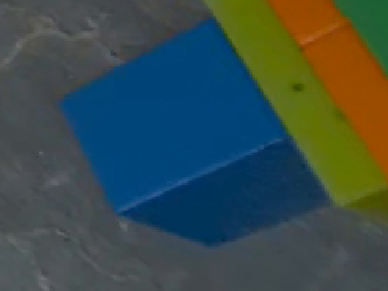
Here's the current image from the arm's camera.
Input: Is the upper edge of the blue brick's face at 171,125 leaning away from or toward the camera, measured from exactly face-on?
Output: away
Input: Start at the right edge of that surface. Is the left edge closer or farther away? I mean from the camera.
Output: farther away
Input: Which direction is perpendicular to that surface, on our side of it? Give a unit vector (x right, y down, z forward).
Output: (-0.50, -0.26, -0.83)
